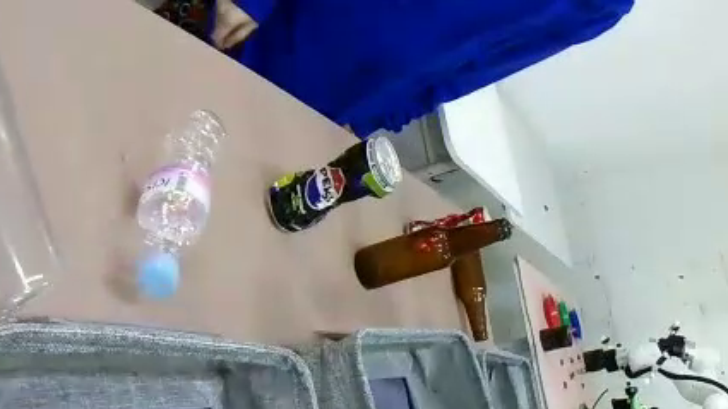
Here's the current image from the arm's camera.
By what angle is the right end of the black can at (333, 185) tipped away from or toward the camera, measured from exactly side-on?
toward by 24 deg
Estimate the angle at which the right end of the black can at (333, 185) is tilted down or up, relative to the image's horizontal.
up by 24 deg
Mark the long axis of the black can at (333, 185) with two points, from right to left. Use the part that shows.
(398, 158) and (269, 214)
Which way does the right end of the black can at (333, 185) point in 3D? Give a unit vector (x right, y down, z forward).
x=0.86, y=-0.34, z=-0.38
